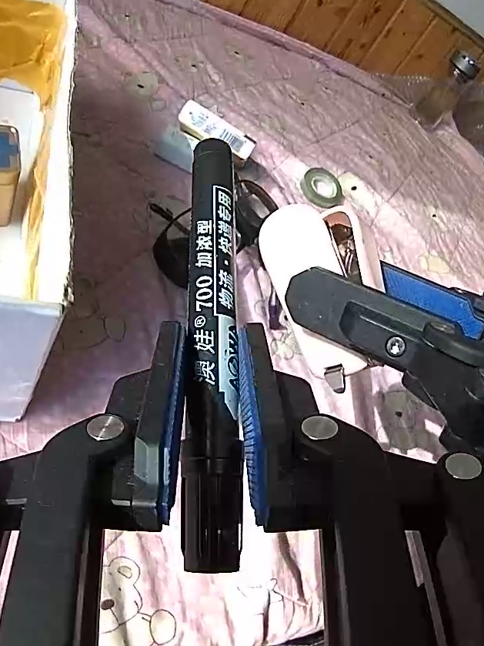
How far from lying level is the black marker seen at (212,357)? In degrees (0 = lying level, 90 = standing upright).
6 degrees
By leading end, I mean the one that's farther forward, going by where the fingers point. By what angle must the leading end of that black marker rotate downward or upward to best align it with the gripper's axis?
Turn it 35 degrees downward
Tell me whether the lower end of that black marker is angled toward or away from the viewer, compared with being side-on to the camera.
Toward the viewer
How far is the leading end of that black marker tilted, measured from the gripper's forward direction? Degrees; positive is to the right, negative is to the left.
1
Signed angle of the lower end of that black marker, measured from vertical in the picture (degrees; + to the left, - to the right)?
1
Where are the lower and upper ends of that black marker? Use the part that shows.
(208,572) and (214,138)
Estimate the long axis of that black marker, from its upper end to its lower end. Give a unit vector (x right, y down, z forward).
(0.02, 0.90, -0.44)
